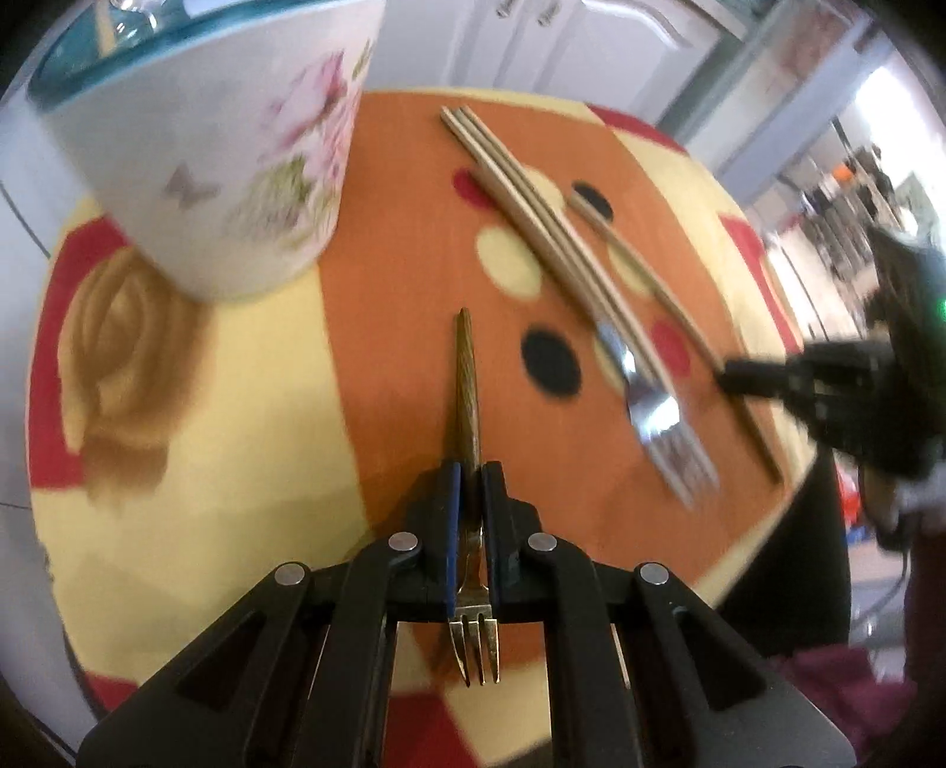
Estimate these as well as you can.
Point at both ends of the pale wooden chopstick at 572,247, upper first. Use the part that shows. 453,111 and 669,399
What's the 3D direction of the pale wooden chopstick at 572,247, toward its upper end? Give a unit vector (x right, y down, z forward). (-0.49, -0.86, 0.16)
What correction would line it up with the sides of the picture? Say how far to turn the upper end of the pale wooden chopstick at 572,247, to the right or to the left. turn it 37° right
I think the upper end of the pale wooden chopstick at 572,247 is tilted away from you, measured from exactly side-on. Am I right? yes
